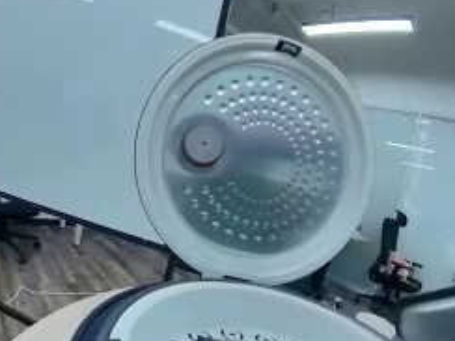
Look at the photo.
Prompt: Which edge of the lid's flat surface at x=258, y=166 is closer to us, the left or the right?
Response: left

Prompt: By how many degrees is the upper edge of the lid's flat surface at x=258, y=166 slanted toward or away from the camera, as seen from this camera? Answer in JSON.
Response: {"direction": "away", "degrees": 1}

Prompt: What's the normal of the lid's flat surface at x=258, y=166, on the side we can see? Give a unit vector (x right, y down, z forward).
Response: x=0.25, y=0.00, z=-0.97

